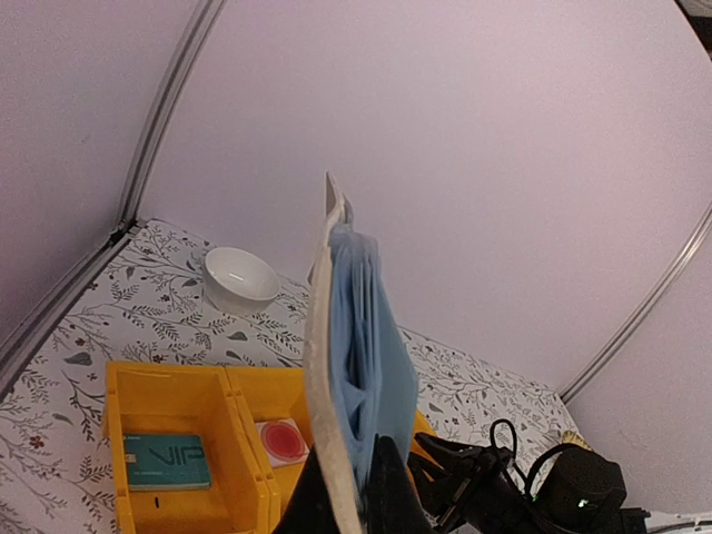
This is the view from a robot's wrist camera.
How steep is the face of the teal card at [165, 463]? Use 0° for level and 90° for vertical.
3°.
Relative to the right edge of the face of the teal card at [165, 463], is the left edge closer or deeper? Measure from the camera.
Closer.
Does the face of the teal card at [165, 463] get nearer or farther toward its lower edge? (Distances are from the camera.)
Nearer.
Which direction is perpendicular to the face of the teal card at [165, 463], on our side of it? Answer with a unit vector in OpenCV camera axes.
(0.54, -0.76, -0.36)
